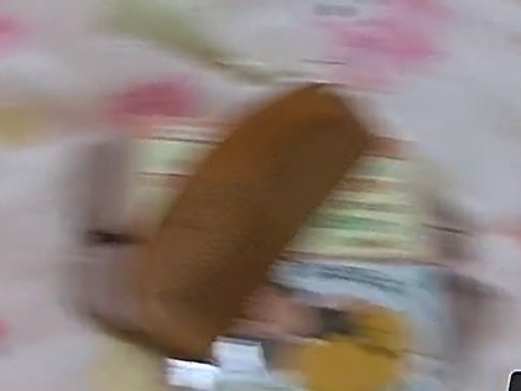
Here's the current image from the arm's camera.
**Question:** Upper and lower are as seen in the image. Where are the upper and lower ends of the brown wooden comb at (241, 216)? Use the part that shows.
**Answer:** (339, 94) and (148, 341)

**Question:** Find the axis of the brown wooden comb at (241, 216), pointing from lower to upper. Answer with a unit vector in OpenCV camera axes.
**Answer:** (0.54, -0.67, 0.50)

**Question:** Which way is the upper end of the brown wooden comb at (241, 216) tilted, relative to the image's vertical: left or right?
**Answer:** Right

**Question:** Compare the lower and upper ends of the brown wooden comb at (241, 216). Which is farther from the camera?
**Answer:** Upper

